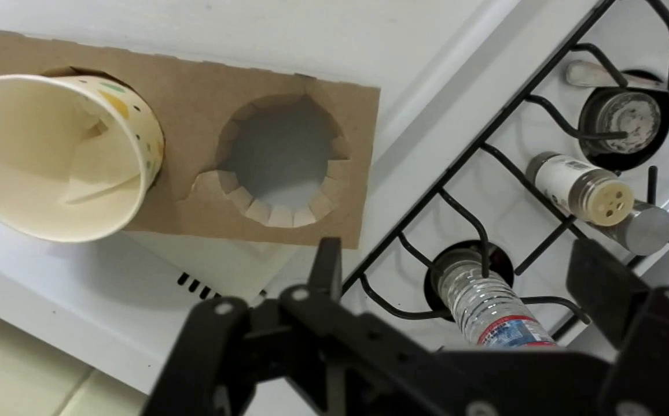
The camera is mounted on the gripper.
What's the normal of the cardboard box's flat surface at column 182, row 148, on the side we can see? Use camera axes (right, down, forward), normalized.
(0.04, 0.32, -0.95)

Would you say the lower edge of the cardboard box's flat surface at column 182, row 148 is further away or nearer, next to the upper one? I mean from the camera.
Further away.

